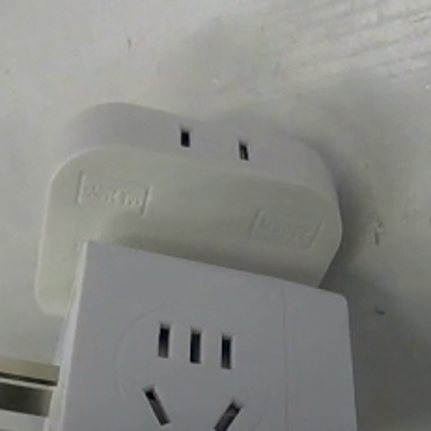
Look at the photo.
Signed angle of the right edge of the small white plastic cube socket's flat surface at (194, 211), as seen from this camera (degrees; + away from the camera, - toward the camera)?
2
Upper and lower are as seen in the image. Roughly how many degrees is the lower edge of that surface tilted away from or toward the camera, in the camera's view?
Away from the camera by 29°.
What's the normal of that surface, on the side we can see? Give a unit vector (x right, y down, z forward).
(0.05, 0.49, -0.87)
